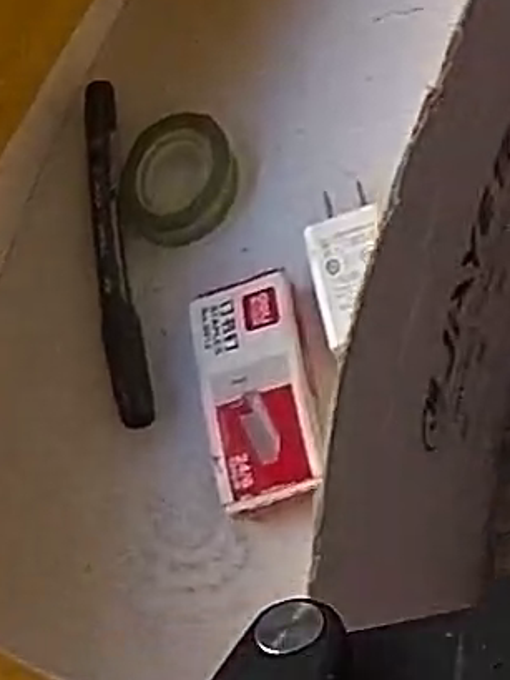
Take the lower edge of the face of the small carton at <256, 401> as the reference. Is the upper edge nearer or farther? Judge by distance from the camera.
farther
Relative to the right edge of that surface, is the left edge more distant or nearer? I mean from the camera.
more distant
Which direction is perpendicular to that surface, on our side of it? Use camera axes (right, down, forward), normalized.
x=-0.41, y=-0.36, z=-0.84
